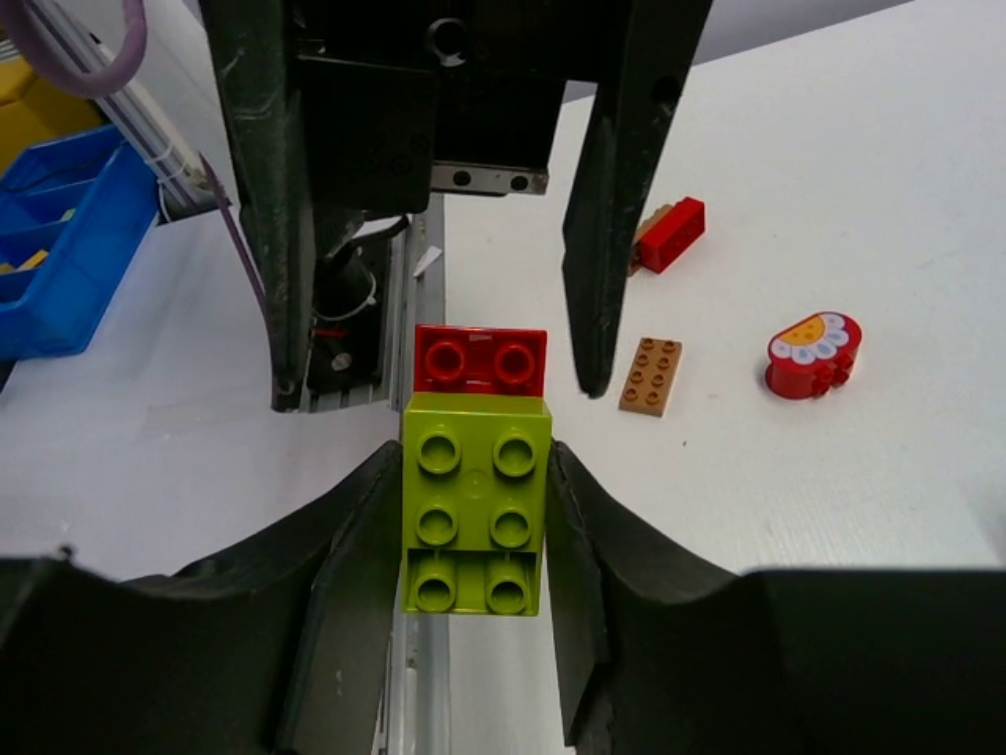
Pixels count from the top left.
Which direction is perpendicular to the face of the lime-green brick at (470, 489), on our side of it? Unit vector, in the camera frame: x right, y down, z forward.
(0.04, 0.10, -0.99)
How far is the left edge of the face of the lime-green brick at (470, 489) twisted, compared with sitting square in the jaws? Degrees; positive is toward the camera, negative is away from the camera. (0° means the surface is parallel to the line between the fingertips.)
2
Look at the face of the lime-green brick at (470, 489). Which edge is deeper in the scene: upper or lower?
The lower edge.
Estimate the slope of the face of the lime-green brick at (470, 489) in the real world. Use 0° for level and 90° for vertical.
46 deg.
